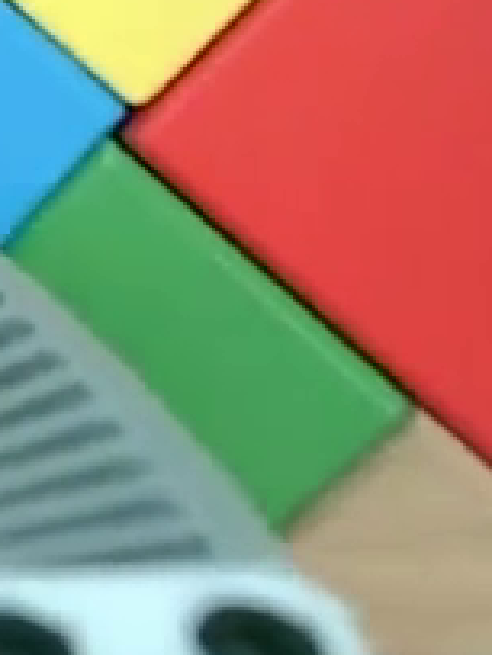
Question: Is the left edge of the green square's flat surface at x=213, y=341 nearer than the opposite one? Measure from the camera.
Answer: Yes.

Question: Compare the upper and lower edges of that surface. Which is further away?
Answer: Lower.

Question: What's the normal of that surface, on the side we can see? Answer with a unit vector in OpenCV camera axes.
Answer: [0.27, 0.39, -0.88]

